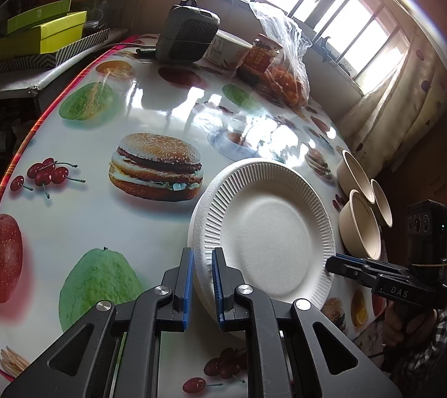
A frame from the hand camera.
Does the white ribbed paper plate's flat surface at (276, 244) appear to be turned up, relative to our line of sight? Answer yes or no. Yes
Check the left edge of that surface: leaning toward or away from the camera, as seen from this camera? Toward the camera
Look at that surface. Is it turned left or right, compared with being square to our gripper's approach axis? Right
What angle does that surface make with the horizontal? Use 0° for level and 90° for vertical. 5 degrees
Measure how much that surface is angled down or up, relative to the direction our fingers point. 37 degrees up
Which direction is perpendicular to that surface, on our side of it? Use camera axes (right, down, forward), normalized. (0.43, -0.38, -0.82)
